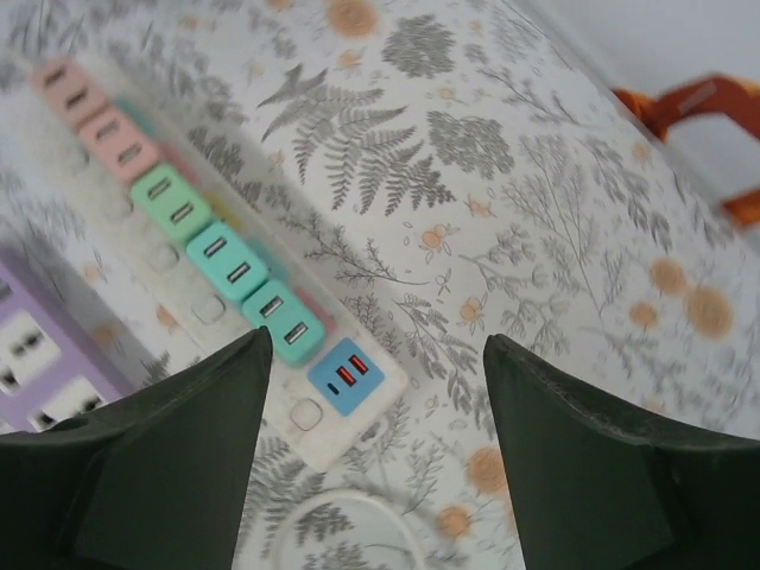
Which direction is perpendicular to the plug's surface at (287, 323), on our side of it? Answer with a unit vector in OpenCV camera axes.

(0.13, -0.23, -0.97)

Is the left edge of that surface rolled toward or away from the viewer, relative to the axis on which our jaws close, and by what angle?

toward by 8°

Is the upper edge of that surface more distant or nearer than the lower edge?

more distant

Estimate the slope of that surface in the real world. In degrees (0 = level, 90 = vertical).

1°

